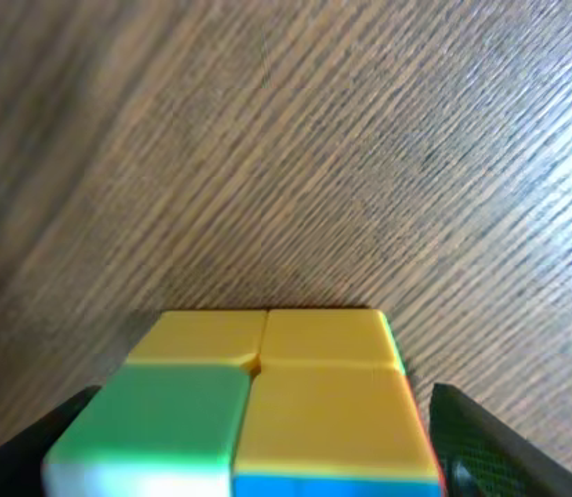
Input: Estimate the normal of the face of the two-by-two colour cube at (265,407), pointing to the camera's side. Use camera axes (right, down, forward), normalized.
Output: [-0.03, -0.95, -0.30]
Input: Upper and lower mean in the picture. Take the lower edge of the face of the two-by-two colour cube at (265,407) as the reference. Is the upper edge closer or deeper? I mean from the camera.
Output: Deeper.
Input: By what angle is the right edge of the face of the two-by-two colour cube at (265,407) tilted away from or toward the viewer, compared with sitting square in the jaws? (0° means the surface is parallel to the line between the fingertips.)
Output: 3° toward the viewer.
